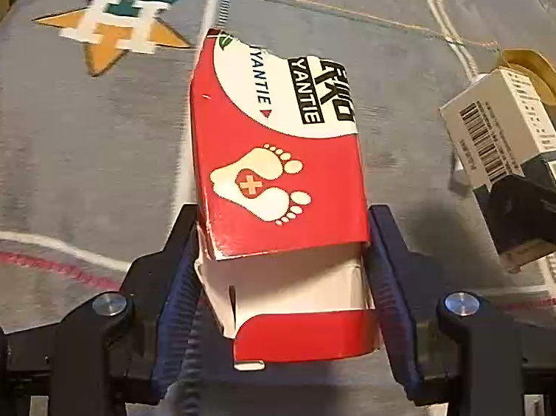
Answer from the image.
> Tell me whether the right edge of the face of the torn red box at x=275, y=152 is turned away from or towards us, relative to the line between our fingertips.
Away.
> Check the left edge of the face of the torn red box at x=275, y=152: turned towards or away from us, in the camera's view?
Towards.
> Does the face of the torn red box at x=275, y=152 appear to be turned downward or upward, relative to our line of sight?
Up.
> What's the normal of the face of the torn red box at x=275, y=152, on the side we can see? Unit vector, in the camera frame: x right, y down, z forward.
x=0.20, y=-0.43, z=-0.88
